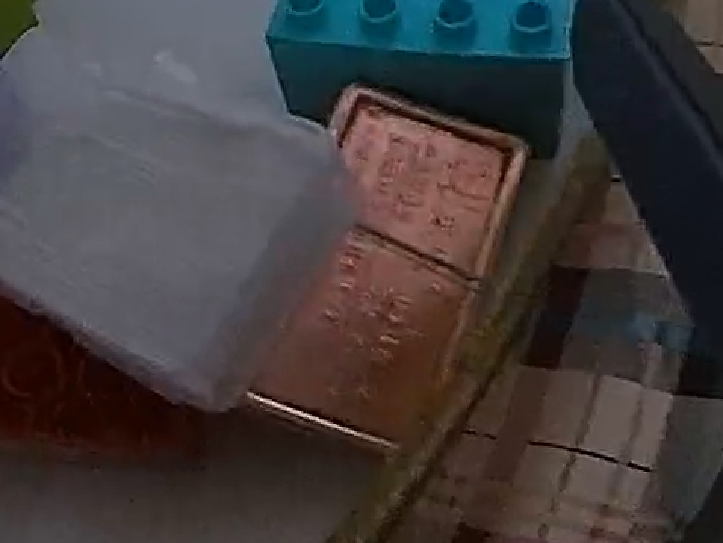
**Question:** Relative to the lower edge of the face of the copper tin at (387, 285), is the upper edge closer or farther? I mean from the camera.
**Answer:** Farther

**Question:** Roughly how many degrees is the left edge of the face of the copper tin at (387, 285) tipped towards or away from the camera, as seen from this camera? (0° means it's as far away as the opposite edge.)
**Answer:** 10 deg towards

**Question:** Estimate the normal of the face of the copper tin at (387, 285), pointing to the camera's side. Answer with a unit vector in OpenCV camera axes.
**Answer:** [0.14, -0.27, -0.95]

